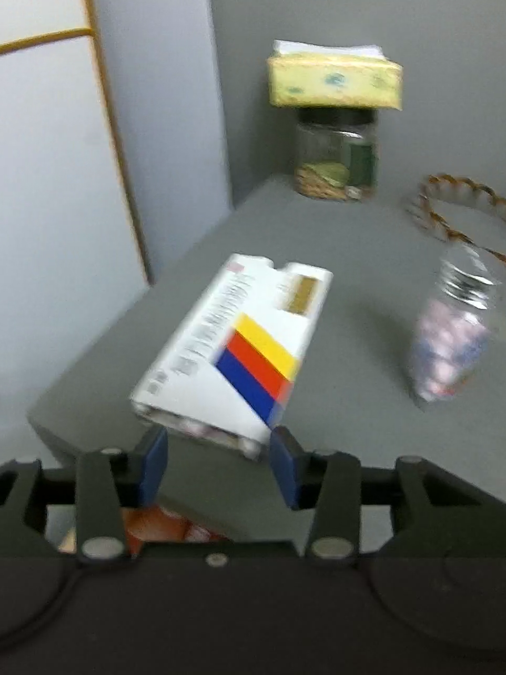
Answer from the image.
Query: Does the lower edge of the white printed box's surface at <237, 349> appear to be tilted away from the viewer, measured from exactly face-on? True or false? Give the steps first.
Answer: Normal (right, down, forward): x=-0.02, y=-0.72, z=-0.69
Result: False
